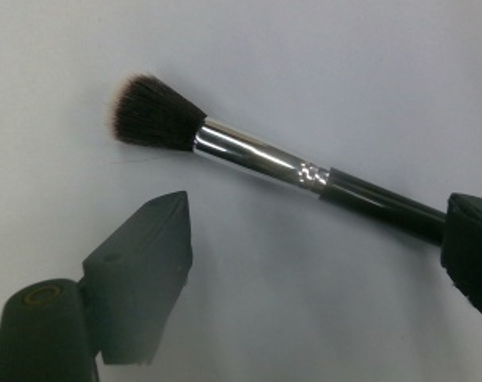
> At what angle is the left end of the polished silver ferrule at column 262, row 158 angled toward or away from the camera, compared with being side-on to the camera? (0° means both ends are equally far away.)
5 degrees away
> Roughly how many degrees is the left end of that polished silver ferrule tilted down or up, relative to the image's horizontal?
22 degrees up
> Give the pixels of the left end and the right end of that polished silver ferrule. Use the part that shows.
column 197, row 132 and column 325, row 184
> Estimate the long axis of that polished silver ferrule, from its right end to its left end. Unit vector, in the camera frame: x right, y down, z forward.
x=-0.92, y=-0.38, z=0.11
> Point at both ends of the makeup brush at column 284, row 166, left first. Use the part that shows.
column 117, row 100 and column 445, row 230
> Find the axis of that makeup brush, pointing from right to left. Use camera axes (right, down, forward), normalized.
x=-0.93, y=-0.37, z=0.09
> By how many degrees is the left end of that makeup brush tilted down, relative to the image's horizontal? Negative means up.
-22
